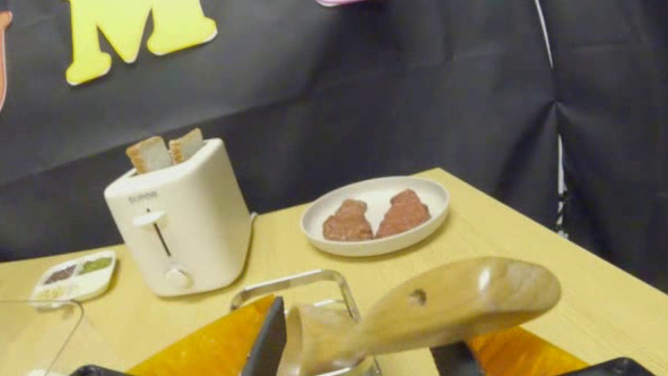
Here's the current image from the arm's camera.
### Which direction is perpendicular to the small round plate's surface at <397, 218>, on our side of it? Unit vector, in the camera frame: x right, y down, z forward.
[-0.29, -0.88, -0.38]

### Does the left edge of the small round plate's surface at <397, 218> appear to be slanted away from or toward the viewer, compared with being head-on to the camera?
away

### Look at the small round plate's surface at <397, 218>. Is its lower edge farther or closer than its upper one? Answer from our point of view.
closer

